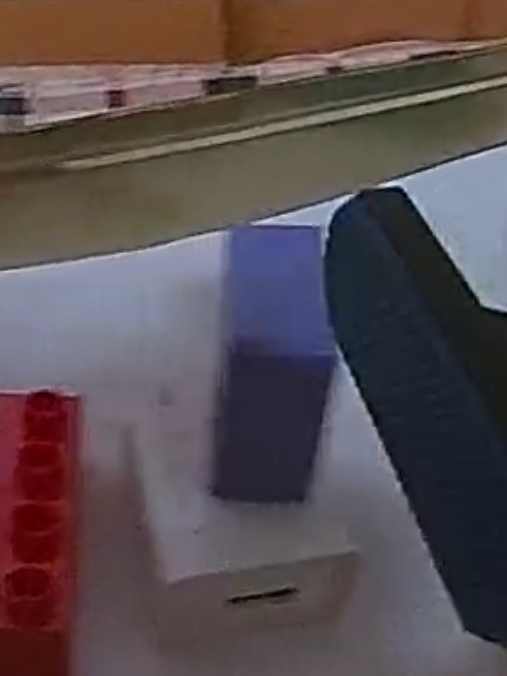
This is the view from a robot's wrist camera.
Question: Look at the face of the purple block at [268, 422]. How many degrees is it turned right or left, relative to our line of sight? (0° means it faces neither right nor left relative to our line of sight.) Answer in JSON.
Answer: {"direction": "left", "degrees": 5}

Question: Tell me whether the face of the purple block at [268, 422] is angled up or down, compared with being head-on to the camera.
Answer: down

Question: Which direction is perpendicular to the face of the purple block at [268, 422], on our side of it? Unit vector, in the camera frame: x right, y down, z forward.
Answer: x=-0.06, y=0.63, z=-0.77

